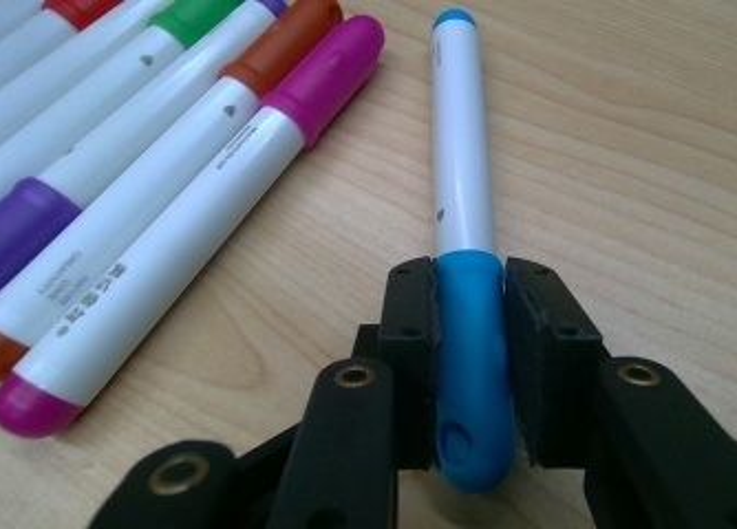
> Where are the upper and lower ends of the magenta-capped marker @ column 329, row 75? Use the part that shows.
column 376, row 21 and column 283, row 127
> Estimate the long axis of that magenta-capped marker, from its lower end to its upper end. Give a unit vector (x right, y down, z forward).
x=0.51, y=-0.79, z=0.34
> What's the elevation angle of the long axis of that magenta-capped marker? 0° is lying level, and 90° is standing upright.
1 deg.
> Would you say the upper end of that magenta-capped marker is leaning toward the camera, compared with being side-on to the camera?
Nope.
